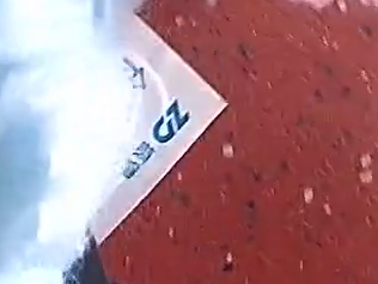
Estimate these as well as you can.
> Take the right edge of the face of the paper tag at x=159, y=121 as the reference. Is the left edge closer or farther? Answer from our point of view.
Closer
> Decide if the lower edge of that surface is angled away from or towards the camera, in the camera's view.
Away
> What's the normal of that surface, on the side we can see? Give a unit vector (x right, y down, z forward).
(0.37, 0.17, -0.91)
